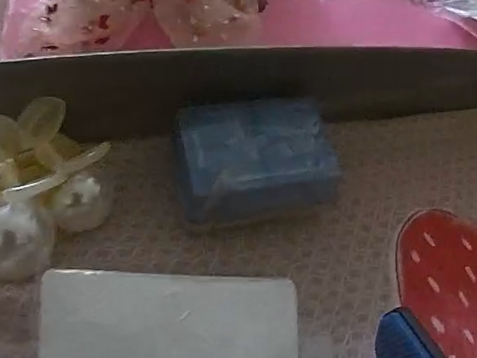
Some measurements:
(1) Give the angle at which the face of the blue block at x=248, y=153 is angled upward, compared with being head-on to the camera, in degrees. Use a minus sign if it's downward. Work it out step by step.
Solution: Normal (right, down, forward): [0.15, -0.45, -0.88]
Result: 30
